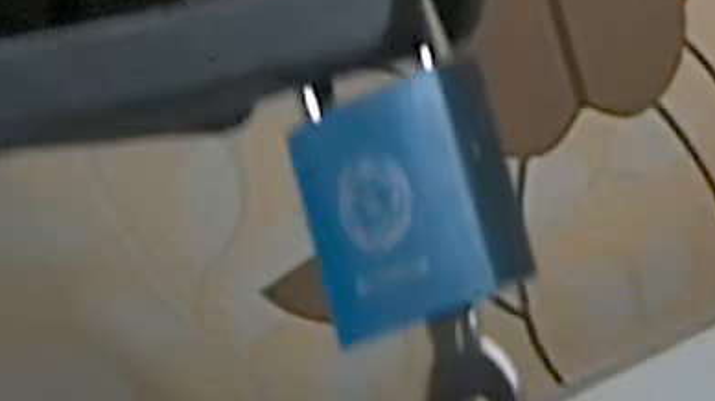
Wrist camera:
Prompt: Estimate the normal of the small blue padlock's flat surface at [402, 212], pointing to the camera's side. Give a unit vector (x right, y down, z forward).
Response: (-0.64, 0.06, -0.77)

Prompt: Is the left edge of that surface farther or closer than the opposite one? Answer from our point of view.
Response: Farther

